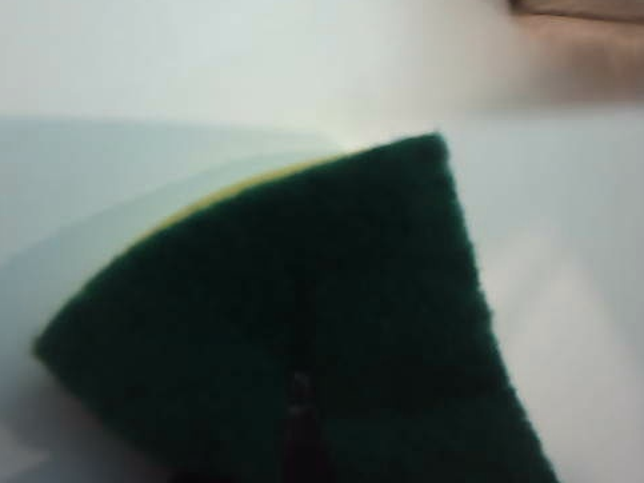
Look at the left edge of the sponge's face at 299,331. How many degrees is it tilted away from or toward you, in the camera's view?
12° toward me
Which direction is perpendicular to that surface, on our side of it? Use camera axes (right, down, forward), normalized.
[0.25, -0.05, -0.97]
